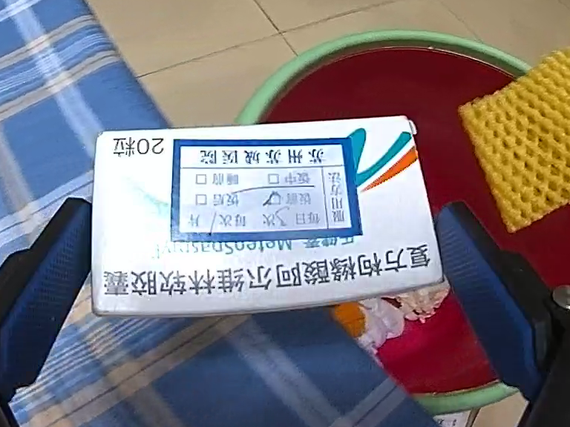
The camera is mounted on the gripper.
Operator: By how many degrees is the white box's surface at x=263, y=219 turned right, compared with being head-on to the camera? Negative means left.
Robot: 5
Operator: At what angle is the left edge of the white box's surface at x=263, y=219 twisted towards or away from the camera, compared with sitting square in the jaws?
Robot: Towards by 5°.
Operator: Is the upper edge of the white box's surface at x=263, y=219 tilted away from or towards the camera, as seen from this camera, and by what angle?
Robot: Away by 14°.
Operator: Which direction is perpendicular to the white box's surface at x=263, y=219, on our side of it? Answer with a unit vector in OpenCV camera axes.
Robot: x=0.12, y=-0.25, z=-0.96
